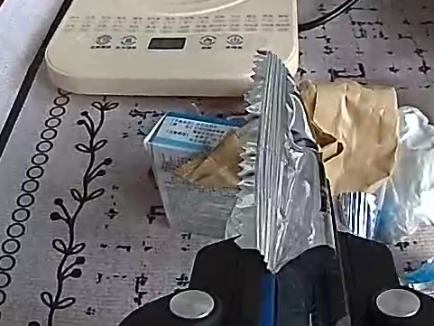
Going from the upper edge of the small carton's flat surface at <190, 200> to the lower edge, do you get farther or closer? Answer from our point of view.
Farther.

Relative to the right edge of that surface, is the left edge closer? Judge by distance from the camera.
Nope.

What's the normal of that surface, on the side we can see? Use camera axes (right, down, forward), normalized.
x=-0.29, y=0.71, z=-0.64

